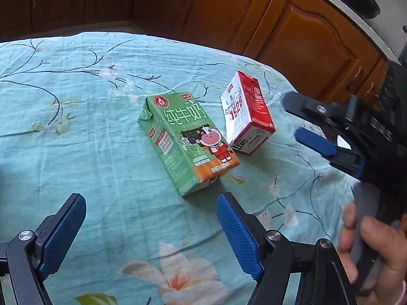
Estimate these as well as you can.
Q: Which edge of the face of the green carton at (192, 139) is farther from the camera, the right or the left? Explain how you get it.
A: Normal (right, down, forward): (0.43, -0.50, -0.75)
Result: right
